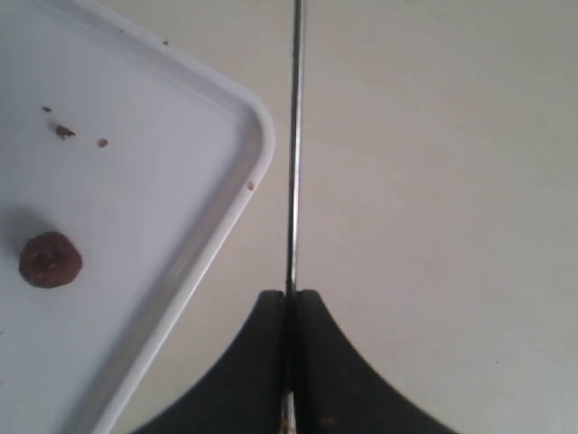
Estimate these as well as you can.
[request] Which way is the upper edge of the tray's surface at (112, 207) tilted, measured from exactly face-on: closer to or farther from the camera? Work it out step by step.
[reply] Normal (right, down, forward): x=0.08, y=-0.14, z=-0.99
Result: Farther from the camera.
